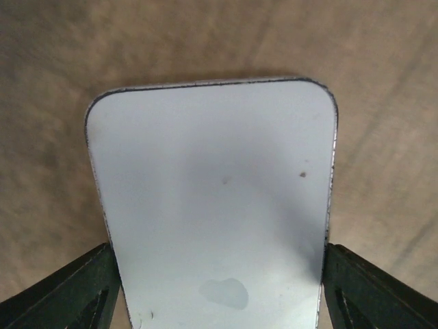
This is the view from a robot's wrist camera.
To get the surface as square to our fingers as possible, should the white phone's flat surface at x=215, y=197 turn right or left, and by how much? Turn it left by 2 deg
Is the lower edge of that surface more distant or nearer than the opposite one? More distant
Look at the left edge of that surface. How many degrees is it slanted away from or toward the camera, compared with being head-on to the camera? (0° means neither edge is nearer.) Toward by 1 deg
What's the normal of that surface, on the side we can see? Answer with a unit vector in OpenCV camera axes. x=0.03, y=0.30, z=-0.95
